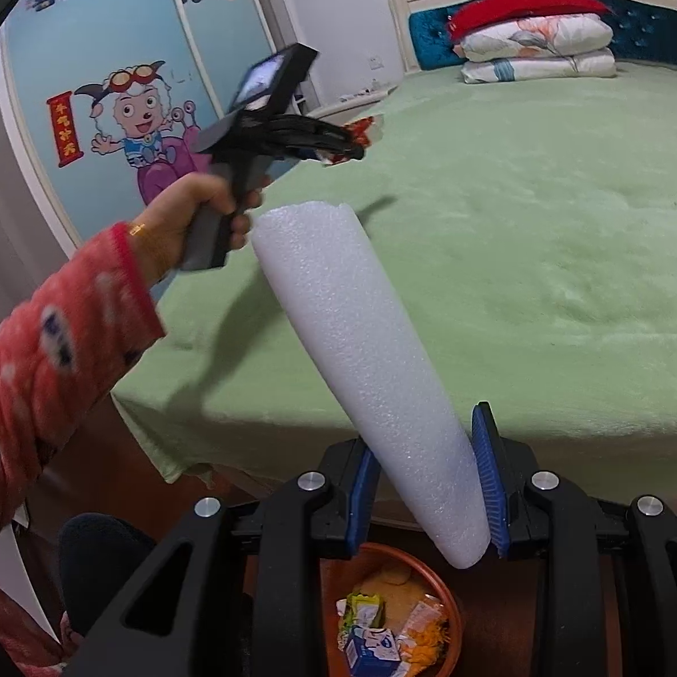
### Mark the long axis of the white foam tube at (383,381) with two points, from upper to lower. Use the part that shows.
(296,198) and (485,557)

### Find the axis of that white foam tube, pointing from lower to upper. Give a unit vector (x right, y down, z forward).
(-0.45, -0.89, -0.07)

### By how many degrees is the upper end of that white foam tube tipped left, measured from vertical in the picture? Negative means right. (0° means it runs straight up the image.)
28

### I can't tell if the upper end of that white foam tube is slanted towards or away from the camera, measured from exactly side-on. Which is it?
towards

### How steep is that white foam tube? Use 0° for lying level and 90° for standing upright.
55 deg

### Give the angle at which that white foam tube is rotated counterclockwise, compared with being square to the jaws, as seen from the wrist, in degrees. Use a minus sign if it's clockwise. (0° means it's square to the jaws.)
25

